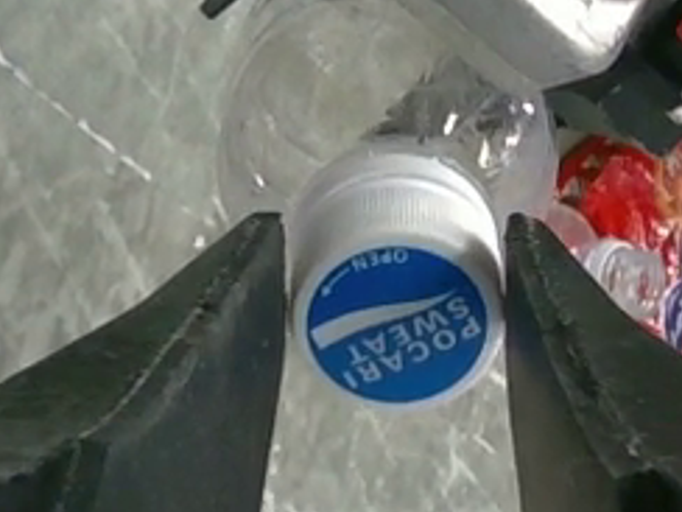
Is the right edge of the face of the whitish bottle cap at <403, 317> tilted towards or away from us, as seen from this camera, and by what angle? 1 degree towards
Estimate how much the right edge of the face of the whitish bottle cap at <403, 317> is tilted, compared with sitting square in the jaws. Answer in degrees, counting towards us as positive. -1
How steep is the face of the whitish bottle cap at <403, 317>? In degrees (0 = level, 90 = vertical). 52 degrees
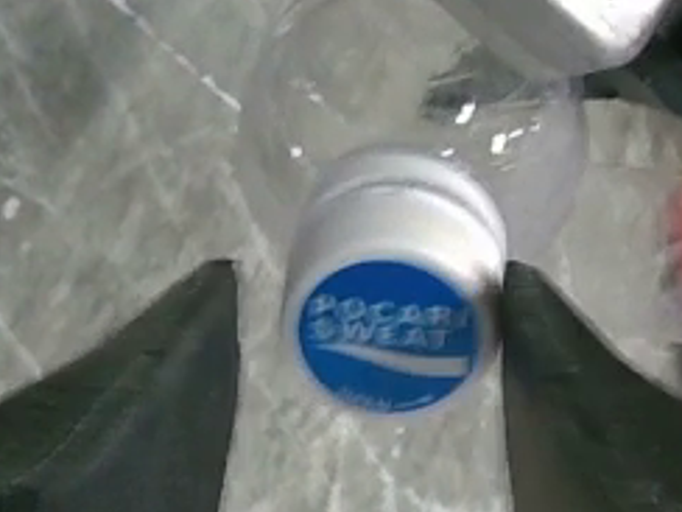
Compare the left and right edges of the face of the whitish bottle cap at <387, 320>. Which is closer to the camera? right
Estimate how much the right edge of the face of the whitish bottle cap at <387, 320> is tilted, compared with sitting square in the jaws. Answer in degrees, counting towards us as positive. 6
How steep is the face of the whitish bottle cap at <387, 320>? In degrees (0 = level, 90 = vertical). 49 degrees
